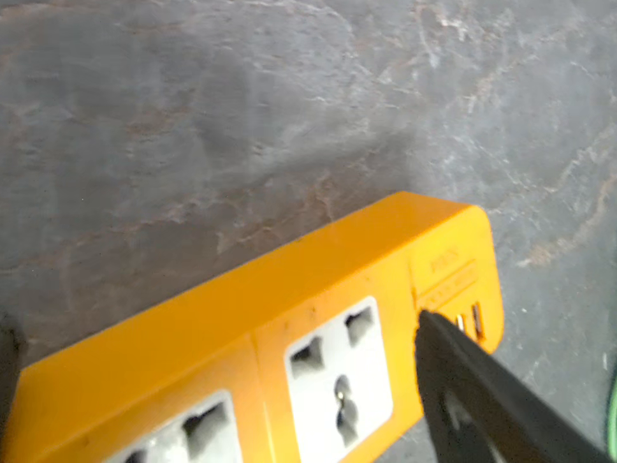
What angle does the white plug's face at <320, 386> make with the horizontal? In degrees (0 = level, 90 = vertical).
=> 1 deg
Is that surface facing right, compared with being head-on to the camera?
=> Yes
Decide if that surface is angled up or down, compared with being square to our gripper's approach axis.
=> Up
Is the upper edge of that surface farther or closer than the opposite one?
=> Closer
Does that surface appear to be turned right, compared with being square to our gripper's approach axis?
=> Yes
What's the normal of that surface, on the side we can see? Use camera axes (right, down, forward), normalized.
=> x=0.66, y=0.16, z=-0.74
